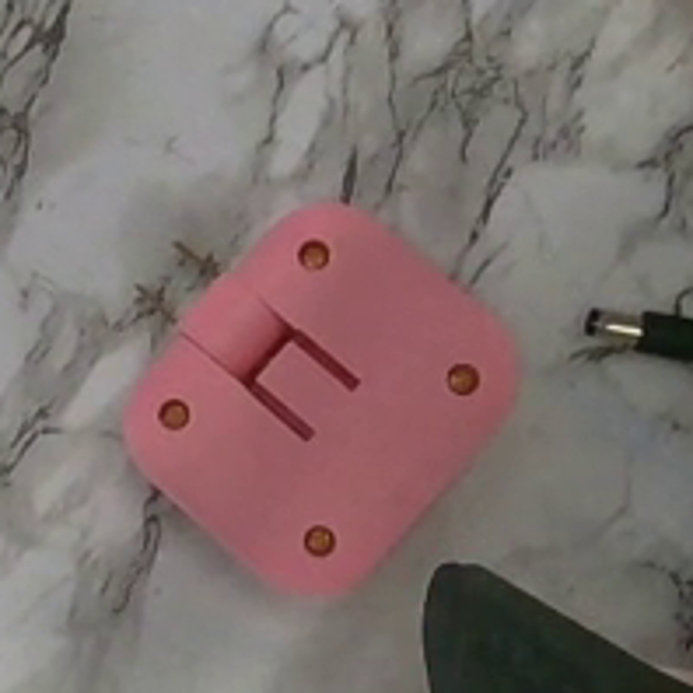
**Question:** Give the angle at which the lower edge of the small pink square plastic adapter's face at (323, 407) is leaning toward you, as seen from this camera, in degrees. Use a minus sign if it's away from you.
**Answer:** 5

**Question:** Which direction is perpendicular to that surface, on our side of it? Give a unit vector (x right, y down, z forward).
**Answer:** (0.03, -0.12, -0.99)

